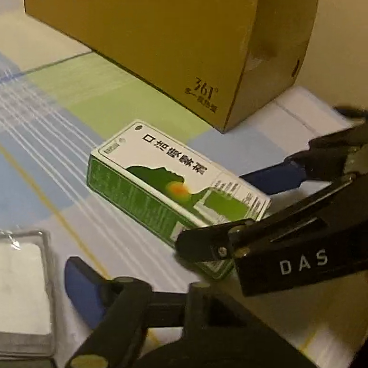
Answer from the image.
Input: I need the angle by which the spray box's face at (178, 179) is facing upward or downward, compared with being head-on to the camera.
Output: 45° upward
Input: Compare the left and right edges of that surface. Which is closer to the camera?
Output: the left edge
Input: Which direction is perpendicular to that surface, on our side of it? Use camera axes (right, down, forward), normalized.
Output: x=0.25, y=-0.67, z=-0.70
